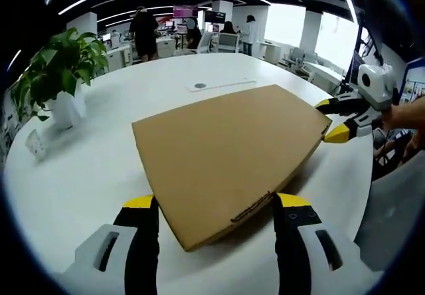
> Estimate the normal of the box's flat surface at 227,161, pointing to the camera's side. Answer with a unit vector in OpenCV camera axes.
x=0.06, y=-0.64, z=-0.77
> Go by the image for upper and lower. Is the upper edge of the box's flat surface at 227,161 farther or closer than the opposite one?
farther
